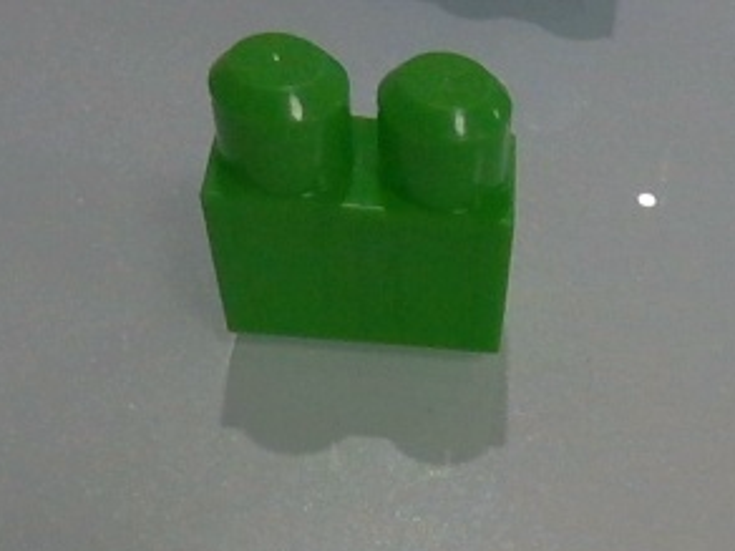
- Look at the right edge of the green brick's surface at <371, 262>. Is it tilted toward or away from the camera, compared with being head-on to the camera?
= toward the camera
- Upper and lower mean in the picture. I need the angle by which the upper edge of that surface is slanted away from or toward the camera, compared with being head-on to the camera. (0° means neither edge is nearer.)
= toward the camera by 42°
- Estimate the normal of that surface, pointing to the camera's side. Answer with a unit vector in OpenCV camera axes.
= [-0.11, 0.68, -0.73]
